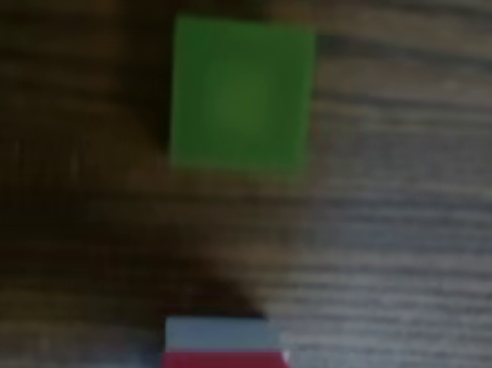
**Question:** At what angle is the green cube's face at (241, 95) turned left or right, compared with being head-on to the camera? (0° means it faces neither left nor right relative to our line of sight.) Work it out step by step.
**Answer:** Normal (right, down, forward): (0.14, 0.06, -0.99)
Result: right by 8°

